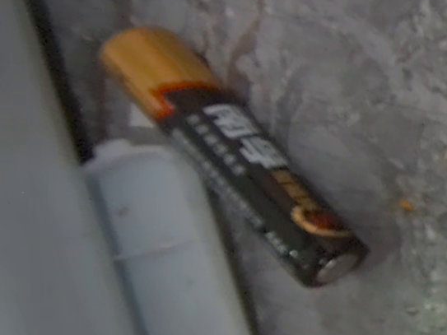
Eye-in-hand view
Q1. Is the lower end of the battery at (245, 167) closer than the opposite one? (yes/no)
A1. Yes.

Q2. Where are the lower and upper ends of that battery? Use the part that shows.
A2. (342, 276) and (122, 31)

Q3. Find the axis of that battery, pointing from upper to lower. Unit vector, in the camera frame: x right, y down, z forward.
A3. x=0.49, y=0.72, z=-0.49

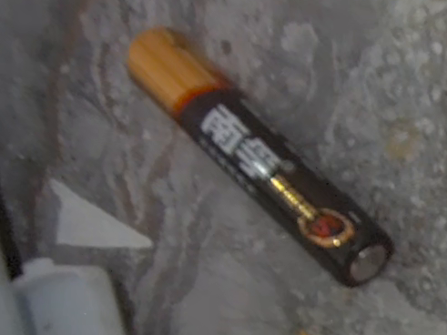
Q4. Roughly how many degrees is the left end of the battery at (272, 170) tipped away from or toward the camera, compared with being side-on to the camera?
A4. 36 deg away from the camera.

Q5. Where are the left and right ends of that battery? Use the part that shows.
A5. (135, 38) and (378, 273)

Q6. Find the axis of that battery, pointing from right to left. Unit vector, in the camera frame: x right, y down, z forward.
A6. x=-0.56, y=-0.58, z=0.60

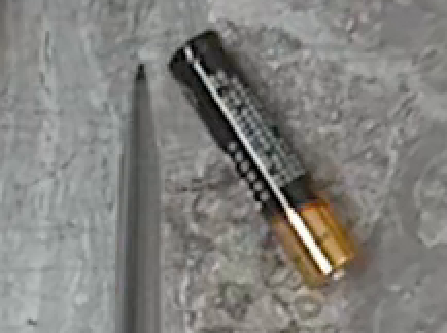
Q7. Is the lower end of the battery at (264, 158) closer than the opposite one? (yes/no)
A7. Yes.

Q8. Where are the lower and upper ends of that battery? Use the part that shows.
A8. (340, 275) and (186, 40)

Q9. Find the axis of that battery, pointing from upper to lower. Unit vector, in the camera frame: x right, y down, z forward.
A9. x=0.56, y=0.80, z=-0.22

